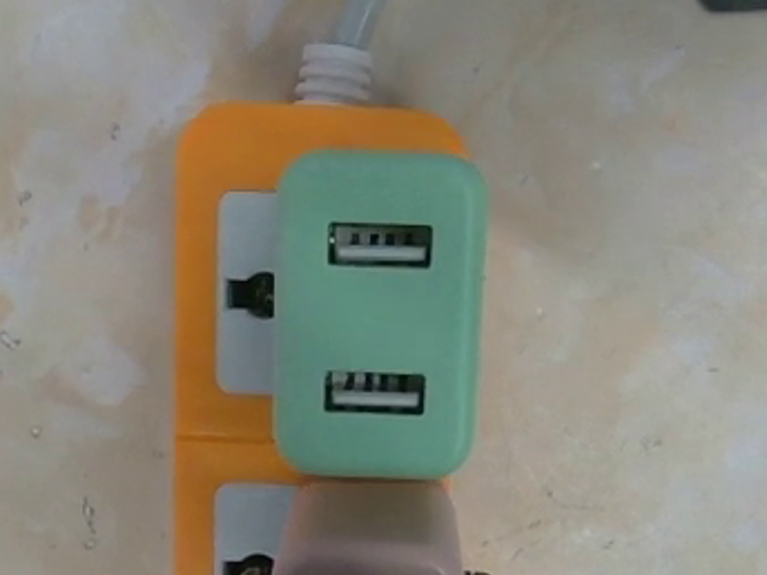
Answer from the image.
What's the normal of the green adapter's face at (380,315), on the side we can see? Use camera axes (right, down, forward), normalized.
[-0.01, 0.04, -1.00]
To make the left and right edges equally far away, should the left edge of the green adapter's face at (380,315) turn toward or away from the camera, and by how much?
turn it toward the camera by 1°
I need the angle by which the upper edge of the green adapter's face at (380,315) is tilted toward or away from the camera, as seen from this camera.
toward by 4°
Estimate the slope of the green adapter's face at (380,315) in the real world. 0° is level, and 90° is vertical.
0°
